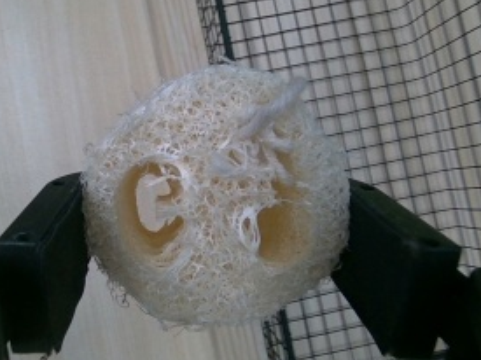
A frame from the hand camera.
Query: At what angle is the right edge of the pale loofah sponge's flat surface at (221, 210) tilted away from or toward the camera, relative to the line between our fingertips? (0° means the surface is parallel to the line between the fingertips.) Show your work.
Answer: Normal (right, down, forward): x=0.18, y=0.14, z=-0.97
Line between the fingertips: x=0.98, y=0.00, z=0.19
Result: 0°
